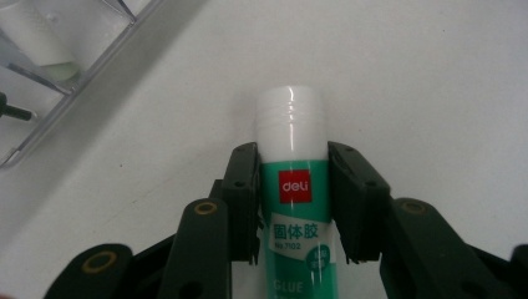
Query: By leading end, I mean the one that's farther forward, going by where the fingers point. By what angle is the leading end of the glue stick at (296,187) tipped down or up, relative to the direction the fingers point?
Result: up by 65°
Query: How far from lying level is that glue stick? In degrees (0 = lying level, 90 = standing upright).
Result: 0°
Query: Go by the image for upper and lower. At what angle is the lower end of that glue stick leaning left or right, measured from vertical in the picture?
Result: right by 4°
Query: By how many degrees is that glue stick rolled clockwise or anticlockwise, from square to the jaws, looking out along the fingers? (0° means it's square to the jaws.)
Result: anticlockwise by 4°
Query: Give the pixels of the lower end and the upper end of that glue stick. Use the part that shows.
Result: (304,298) and (288,87)
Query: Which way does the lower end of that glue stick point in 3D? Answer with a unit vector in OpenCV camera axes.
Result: x=0.06, y=0.99, z=-0.13
